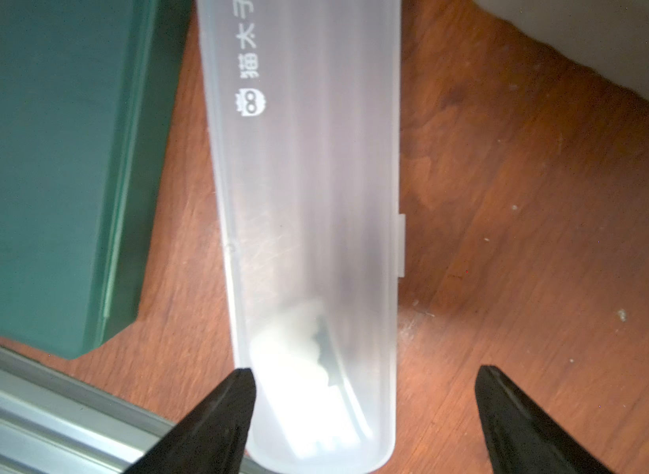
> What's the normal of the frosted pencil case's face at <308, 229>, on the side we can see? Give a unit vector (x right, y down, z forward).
[-0.16, 0.20, -0.97]
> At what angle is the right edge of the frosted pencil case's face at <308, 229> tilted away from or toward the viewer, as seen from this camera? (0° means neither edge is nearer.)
toward the viewer by 13 degrees
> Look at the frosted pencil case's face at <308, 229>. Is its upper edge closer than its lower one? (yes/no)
yes
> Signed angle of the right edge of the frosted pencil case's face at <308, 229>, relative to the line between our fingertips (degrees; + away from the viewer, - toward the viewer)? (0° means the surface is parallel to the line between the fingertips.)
1
